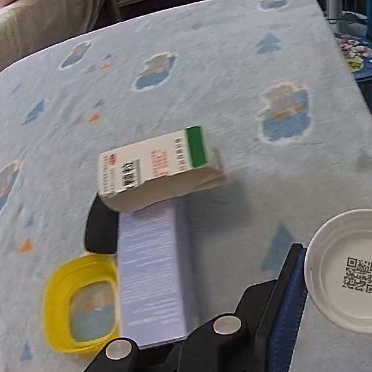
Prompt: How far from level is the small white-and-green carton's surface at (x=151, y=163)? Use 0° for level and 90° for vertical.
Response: 10°.

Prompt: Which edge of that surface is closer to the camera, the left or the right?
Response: The right edge.

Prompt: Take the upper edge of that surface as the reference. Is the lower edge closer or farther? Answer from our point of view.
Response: Closer.

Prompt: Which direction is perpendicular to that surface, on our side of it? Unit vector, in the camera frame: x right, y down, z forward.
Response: x=-0.24, y=-0.55, z=-0.80

